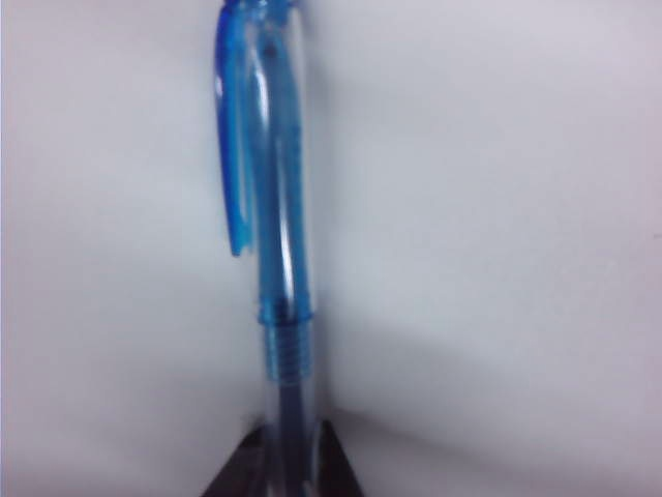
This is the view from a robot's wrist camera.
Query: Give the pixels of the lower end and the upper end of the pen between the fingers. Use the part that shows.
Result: (301, 496) and (244, 0)
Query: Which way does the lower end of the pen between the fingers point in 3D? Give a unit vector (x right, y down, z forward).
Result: (0.08, 0.96, 0.25)
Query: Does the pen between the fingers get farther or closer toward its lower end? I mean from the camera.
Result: farther
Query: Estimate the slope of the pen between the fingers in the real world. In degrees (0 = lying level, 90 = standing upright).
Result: 4°
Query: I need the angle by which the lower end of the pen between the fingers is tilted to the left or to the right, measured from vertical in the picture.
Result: right by 6°
